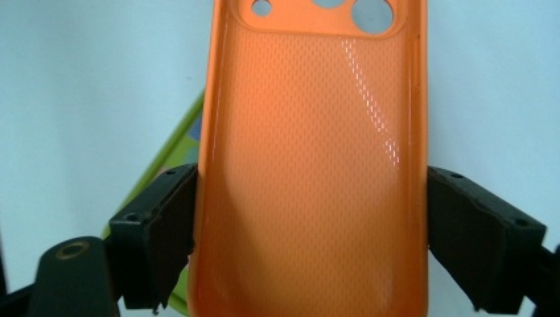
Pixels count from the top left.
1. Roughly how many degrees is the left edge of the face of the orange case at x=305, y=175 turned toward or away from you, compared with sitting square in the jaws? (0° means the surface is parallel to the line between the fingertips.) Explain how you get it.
Normal (right, down, forward): x=-0.01, y=-0.14, z=-0.99
Line between the fingertips: x=1.00, y=0.01, z=0.01
Result: 1° away from me
